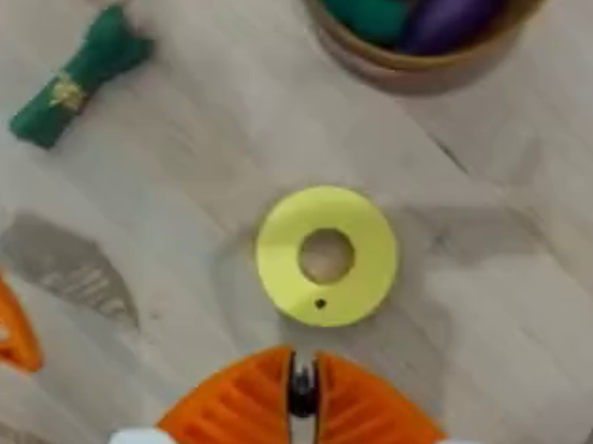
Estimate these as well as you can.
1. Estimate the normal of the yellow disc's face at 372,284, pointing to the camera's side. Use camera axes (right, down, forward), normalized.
[0.02, 0.01, -1.00]
